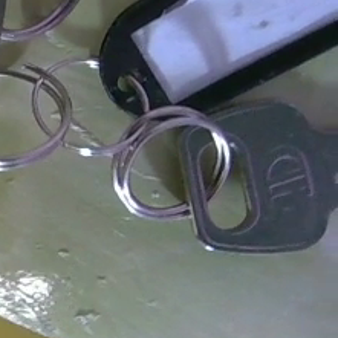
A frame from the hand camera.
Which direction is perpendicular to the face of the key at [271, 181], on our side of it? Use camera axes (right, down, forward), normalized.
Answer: (0.23, 0.33, -0.92)
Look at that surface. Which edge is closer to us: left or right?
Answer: the left edge
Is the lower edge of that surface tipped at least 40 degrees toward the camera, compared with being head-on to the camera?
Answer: no
